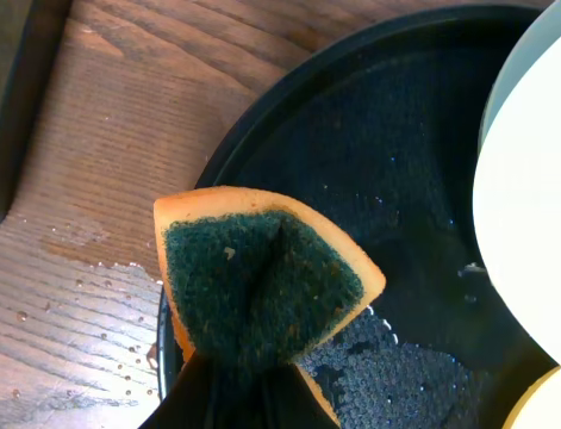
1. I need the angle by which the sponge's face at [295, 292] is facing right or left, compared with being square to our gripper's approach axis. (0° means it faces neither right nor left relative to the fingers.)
1° left
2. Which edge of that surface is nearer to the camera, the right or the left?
left
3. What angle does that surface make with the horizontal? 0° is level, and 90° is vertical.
7°
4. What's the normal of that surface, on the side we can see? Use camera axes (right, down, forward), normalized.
x=0.10, y=-0.17, z=-0.98
